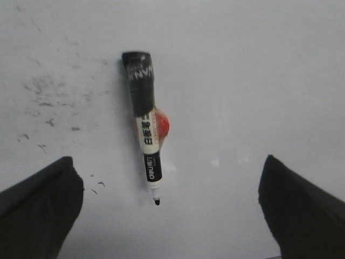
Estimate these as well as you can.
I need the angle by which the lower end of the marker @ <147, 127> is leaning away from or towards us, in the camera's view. 27 degrees away
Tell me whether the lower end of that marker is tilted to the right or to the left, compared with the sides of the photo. right
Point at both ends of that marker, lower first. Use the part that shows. <159, 204> and <134, 51>
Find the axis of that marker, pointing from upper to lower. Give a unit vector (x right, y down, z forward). x=0.11, y=0.89, z=0.44
